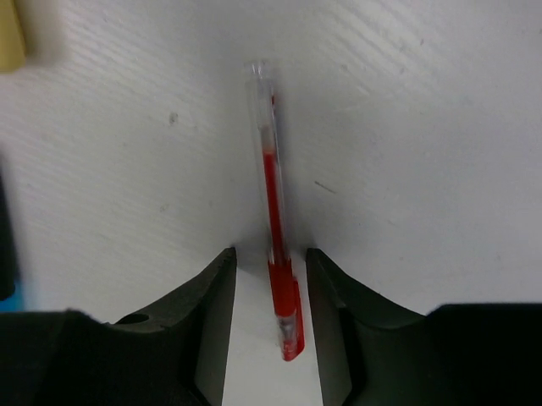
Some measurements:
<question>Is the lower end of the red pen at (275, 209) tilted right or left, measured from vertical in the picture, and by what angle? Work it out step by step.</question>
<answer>Ends: lower (293, 360); upper (256, 61)
Result: 7 degrees right.</answer>
